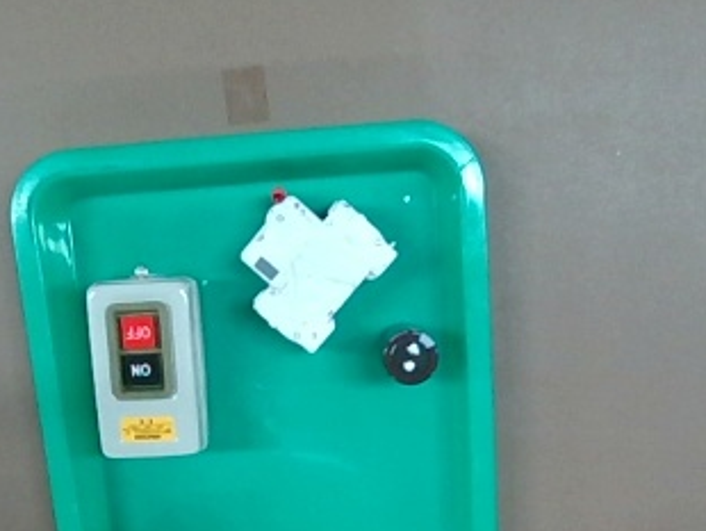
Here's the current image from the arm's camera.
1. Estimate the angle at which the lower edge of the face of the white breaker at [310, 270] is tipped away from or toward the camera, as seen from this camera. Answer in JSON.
{"direction": "none", "degrees": 0}
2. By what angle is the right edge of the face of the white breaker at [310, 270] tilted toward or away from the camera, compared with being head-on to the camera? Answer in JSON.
{"direction": "away", "degrees": 1}
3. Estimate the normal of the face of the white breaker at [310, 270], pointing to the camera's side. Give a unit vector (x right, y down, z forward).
(0.06, 0.00, -1.00)
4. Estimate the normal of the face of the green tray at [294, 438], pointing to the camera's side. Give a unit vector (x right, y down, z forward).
(0.04, 0.03, -1.00)
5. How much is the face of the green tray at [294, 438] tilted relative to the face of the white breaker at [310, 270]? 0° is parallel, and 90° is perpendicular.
2 degrees
